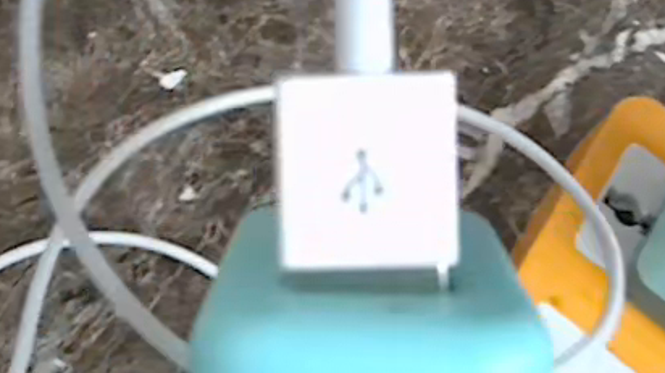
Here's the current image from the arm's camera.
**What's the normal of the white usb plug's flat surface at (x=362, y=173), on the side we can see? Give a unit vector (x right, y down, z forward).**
(0.02, 0.13, -0.99)

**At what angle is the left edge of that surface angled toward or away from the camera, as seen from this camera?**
3 deg toward the camera

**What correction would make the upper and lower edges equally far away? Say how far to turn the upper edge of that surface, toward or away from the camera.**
turn it 7 deg away from the camera

